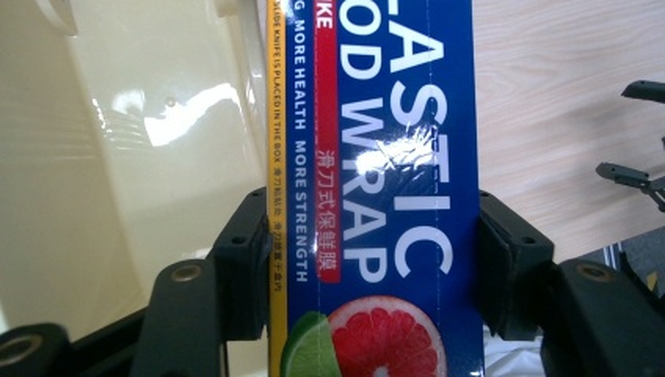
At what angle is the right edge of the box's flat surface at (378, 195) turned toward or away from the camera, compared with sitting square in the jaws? Away by 5 deg.
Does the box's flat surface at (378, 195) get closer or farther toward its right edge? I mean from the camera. Farther.
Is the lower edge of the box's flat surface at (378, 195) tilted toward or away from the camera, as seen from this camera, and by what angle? Toward by 3 deg.
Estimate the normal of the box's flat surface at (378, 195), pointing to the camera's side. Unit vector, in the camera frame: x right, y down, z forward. (0.08, -0.08, -0.99)
